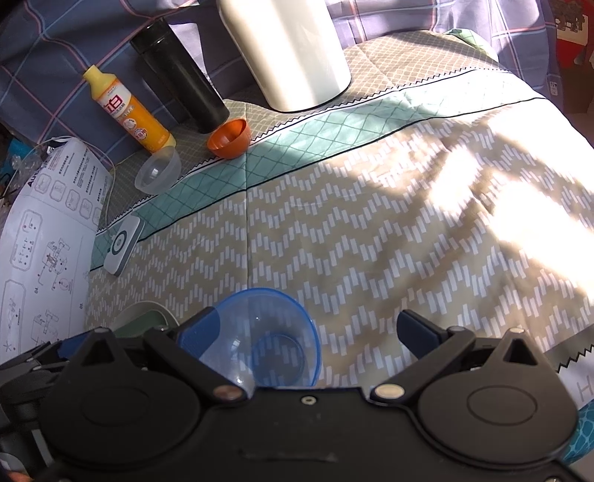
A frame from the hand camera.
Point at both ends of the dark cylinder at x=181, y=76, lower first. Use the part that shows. x=219, y=126 and x=145, y=27
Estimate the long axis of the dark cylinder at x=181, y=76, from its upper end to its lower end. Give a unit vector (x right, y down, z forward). (0.34, 0.43, 0.83)
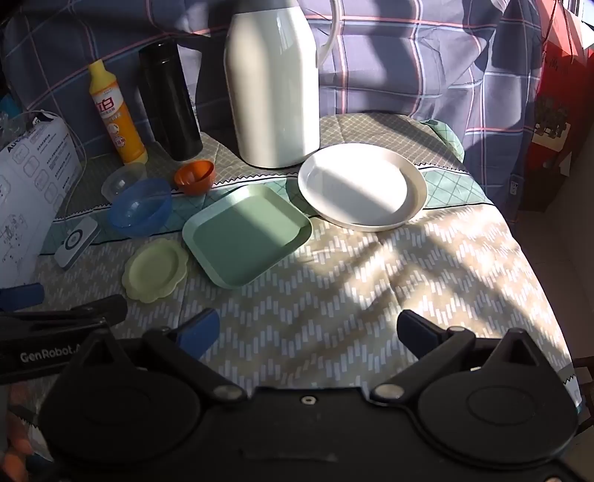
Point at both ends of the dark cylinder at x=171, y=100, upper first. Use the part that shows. x=155, y=42 and x=190, y=158
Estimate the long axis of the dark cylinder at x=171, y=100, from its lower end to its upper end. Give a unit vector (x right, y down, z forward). (-0.05, -0.60, -0.80)
